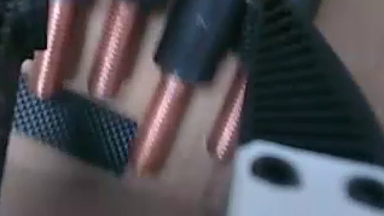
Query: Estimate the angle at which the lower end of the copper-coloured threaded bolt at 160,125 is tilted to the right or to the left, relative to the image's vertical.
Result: to the left by 20°
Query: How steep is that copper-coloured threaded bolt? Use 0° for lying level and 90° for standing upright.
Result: 1°
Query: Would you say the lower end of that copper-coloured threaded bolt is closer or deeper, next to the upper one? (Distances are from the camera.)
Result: deeper
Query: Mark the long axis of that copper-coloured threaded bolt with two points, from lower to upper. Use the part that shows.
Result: 141,175 and 177,77
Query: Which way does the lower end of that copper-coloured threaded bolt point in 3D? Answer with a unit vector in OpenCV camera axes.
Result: [-0.36, 0.87, 0.33]
